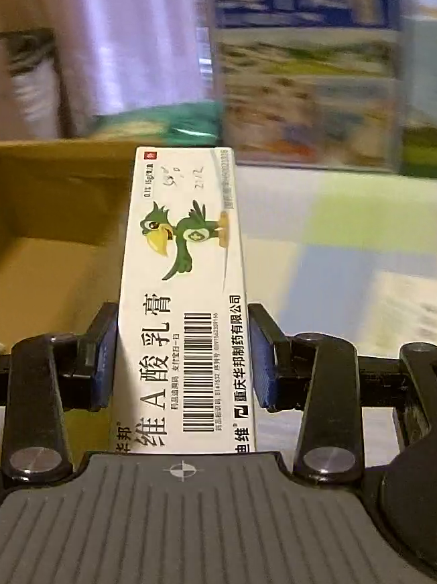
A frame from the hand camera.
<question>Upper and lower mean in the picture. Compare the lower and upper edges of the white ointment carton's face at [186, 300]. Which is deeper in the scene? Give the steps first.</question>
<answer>Normal (right, down, forward): (0.01, -0.54, -0.84)
Result: Upper</answer>
